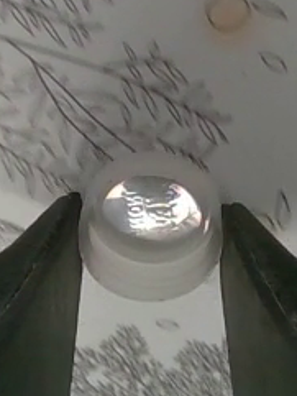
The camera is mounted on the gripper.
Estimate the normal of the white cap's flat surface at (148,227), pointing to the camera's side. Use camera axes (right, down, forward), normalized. x=-0.04, y=0.53, z=-0.85
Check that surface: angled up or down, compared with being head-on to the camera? Down.
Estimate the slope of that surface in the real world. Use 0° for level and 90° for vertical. 1 deg.
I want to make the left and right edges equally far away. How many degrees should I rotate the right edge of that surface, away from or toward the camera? Turn it 2 deg away from the camera.
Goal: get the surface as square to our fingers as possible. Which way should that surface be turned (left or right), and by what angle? Turn it 1 deg right.
